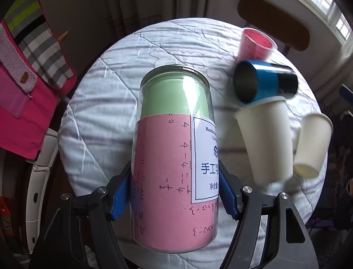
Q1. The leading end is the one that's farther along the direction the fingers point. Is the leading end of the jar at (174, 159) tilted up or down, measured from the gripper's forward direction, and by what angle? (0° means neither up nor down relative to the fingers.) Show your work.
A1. Ends: upper (176, 64); lower (172, 252)
Axis, lower to upper (right, down, forward): [0.01, -0.94, 0.34]
Fingers: [-0.03, -0.31, 0.95]
Result: 52 degrees up

